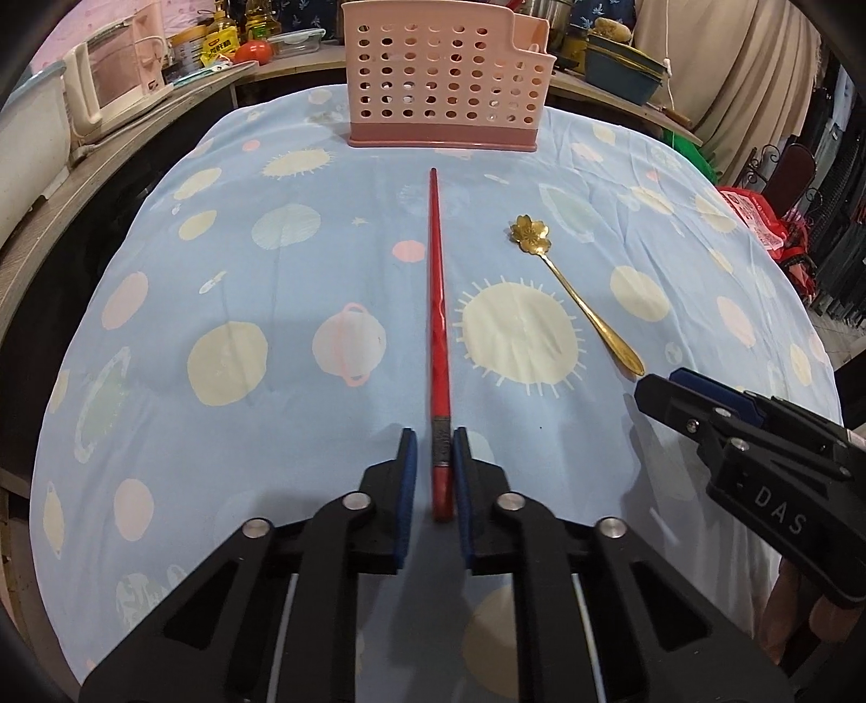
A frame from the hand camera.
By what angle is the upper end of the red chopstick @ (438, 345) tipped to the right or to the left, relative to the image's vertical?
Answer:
to the left by 2 degrees
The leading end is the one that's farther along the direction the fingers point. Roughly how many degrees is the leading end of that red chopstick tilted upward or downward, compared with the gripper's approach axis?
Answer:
upward by 42 degrees
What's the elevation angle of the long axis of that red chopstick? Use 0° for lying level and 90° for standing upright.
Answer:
1 degree
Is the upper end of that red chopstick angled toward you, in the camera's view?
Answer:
no
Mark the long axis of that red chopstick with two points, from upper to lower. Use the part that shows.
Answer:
(432, 168) and (443, 523)
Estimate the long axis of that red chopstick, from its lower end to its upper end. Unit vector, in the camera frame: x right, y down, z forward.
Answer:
x=-0.02, y=-0.84, z=0.54
